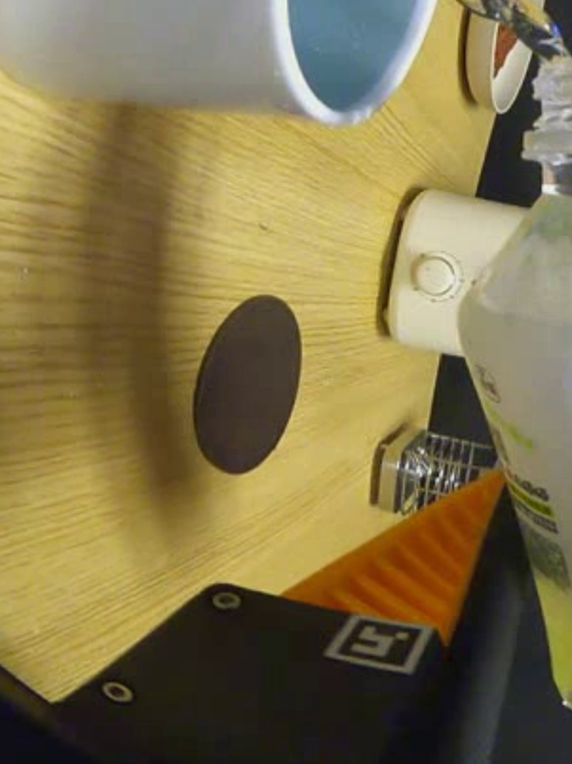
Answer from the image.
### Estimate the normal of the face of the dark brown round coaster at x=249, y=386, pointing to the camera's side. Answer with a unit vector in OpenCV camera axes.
(0.88, 0.23, -0.42)

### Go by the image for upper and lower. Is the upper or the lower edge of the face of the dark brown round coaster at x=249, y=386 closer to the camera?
Upper.

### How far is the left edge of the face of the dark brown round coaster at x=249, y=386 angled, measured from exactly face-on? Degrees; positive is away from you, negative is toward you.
-61

